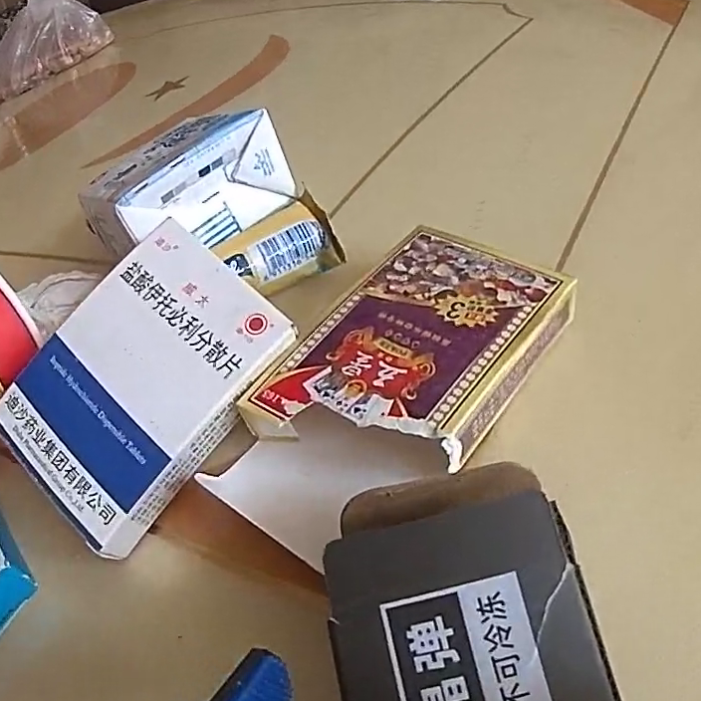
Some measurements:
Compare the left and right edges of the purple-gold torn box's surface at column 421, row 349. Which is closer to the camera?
Right
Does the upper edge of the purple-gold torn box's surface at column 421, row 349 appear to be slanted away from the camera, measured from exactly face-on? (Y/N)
Y
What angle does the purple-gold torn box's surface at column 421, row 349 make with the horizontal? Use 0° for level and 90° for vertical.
1°
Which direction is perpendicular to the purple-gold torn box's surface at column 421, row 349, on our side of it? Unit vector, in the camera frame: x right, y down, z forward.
x=-0.21, y=-0.66, z=-0.72
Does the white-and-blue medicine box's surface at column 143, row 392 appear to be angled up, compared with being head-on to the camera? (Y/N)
Y
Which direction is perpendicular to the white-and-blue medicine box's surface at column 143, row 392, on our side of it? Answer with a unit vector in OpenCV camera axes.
x=0.00, y=-0.37, z=-0.93
